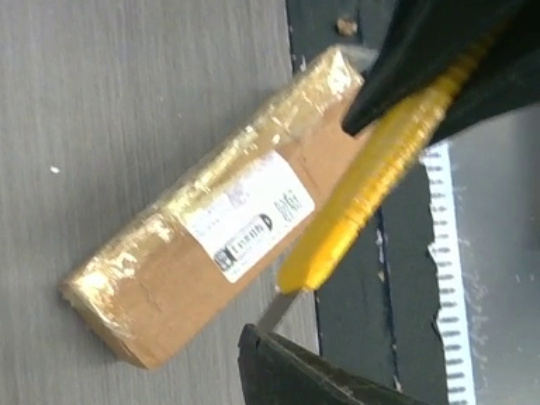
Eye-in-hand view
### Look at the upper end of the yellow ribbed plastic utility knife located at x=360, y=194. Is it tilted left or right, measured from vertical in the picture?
Right

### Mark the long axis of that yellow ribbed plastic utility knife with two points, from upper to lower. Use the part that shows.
x=486, y=30 and x=258, y=327

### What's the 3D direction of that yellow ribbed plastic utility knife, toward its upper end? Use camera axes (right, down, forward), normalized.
x=0.57, y=-0.82, z=0.03

